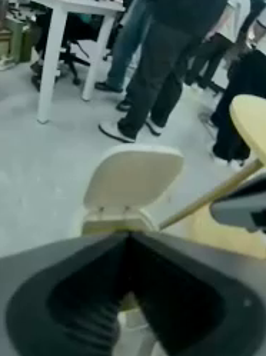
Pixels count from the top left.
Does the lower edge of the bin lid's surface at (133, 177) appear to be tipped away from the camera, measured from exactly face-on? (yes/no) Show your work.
Normal (right, down, forward): x=0.20, y=0.85, z=-0.49
Result: Yes
